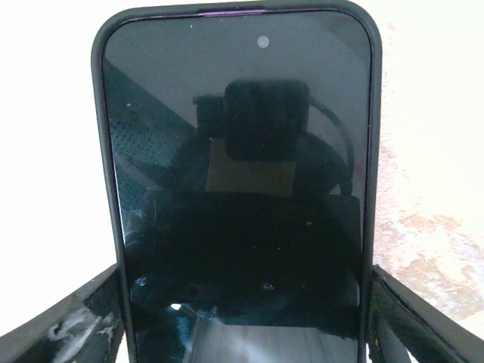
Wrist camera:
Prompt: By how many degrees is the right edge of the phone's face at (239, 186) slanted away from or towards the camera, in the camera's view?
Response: 3 degrees towards

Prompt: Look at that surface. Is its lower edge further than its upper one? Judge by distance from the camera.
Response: yes

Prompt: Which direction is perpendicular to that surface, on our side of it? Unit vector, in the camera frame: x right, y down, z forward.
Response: x=-0.05, y=0.18, z=-0.98

